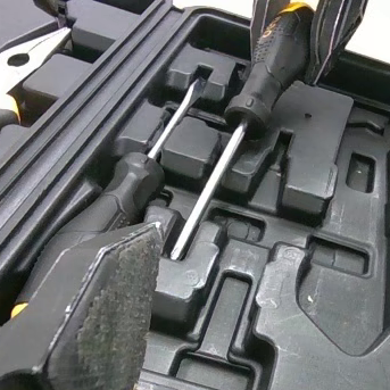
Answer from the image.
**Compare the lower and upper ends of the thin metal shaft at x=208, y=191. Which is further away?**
The upper end.

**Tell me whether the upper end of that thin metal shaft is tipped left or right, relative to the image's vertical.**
Right.

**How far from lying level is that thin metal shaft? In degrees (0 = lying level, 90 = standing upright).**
17 degrees.

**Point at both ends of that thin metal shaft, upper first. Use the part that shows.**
x=245, y=122 and x=173, y=259

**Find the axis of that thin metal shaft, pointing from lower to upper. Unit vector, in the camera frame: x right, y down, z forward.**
(0.42, -0.76, 0.50)

